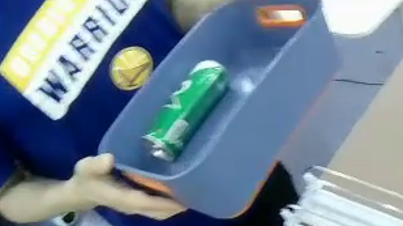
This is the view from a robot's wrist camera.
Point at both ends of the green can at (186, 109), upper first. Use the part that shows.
(222, 65) and (153, 156)
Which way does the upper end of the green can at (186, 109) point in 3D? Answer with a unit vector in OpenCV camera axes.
(0.56, -0.76, 0.33)
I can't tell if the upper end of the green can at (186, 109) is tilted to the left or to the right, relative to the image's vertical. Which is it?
to the right
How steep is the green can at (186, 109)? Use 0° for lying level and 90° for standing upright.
0°
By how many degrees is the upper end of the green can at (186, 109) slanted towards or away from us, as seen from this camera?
19° away from us
